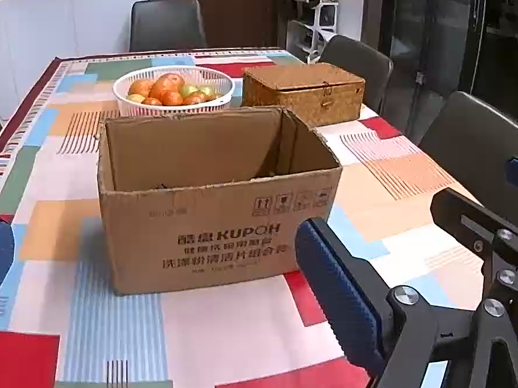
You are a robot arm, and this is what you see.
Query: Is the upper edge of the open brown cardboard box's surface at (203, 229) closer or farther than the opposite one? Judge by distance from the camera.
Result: Closer.
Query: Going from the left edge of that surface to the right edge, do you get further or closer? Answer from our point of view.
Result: Further.
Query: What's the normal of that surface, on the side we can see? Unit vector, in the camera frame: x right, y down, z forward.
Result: x=0.31, y=0.62, z=-0.72
